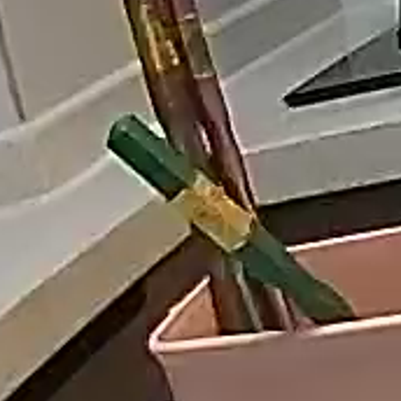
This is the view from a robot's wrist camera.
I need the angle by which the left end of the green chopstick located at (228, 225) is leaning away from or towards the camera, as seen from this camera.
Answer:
17° towards the camera
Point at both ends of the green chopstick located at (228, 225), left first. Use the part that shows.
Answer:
(111, 124) and (346, 326)
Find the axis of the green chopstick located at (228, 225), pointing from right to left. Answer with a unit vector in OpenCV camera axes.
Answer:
x=-0.74, y=-0.62, z=-0.26
